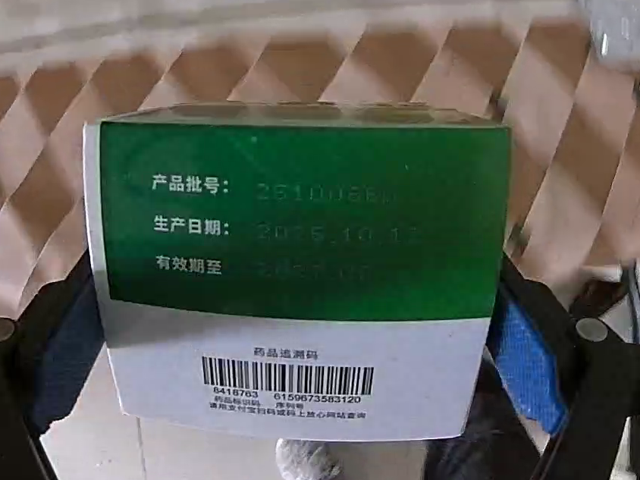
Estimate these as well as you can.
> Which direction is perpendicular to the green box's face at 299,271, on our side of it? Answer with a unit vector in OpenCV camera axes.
x=-0.05, y=0.34, z=-0.94
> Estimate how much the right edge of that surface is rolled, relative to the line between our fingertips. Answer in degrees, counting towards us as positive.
6
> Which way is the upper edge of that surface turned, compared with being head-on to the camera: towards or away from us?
towards us
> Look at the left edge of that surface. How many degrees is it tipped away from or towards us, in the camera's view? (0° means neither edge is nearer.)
6 deg away from us
